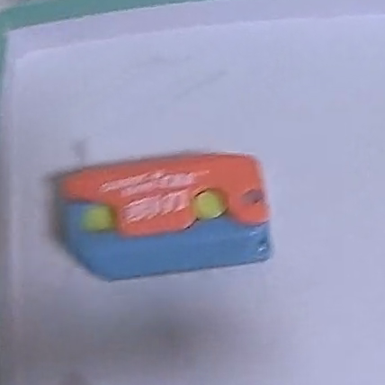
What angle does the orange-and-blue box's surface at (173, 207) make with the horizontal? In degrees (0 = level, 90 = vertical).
4 degrees
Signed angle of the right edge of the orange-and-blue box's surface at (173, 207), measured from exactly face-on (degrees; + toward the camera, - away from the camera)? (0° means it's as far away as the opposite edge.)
4
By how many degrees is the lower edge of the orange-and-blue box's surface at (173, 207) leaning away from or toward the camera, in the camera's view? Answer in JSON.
{"direction": "toward", "degrees": 22}
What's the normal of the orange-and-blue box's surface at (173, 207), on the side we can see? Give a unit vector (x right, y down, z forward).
x=-0.03, y=-0.39, z=-0.92
